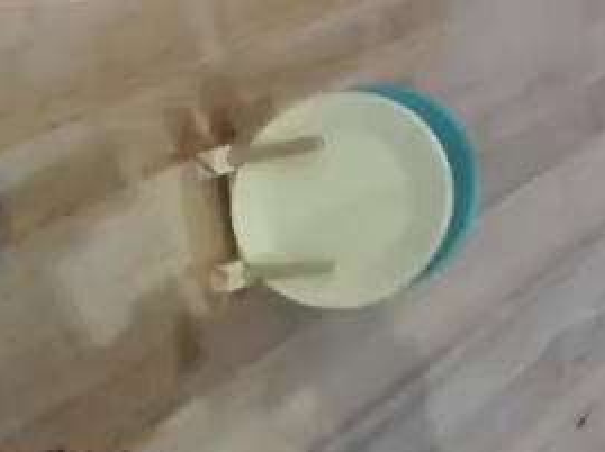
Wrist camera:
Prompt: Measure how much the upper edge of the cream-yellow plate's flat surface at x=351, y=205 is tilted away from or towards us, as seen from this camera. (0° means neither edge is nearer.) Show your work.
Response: Normal (right, down, forward): [-0.42, 0.15, -0.89]
Result: 8 degrees towards.

